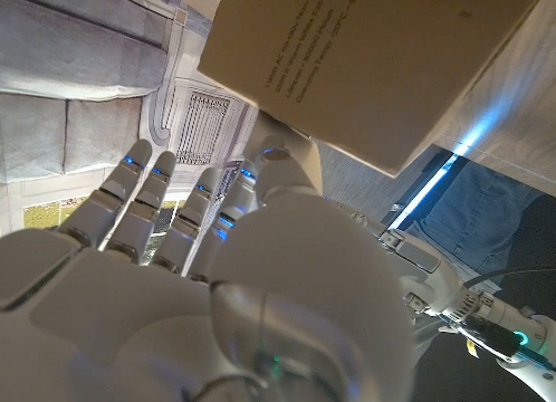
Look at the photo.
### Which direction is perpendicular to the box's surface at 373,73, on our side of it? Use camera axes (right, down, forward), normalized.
[-0.37, 0.12, -0.92]

